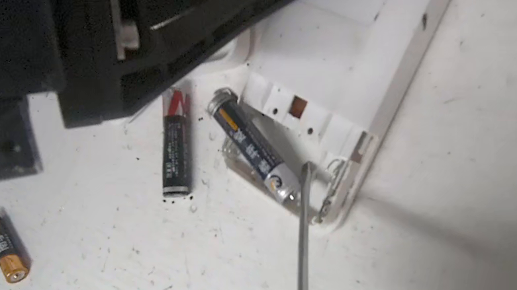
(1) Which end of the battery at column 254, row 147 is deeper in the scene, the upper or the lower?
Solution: upper
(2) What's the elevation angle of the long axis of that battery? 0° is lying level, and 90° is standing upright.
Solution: 2°
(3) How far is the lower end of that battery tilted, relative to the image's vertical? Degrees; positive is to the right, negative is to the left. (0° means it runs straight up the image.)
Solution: 37
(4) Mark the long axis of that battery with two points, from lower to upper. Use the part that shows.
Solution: column 294, row 199 and column 213, row 94
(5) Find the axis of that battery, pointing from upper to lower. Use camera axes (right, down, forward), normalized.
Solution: (0.56, 0.68, -0.47)
